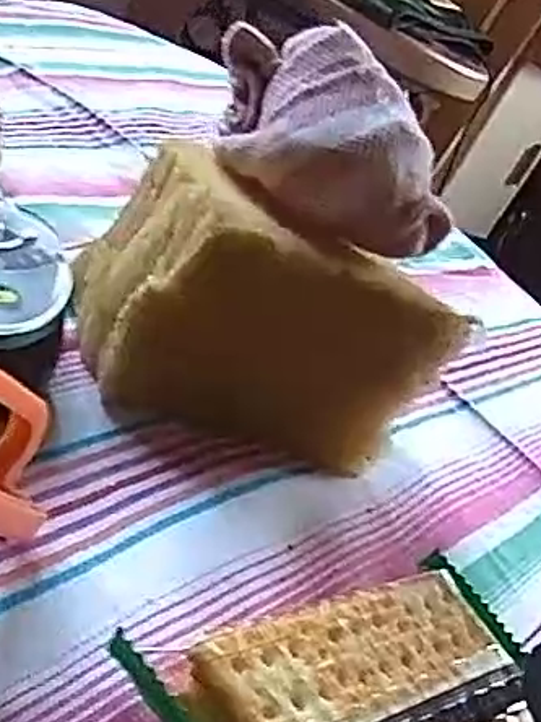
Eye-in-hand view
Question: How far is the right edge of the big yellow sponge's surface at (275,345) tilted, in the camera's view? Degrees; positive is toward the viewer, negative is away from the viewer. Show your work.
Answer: Normal (right, down, forward): [0.16, 0.54, -0.82]
Result: -11

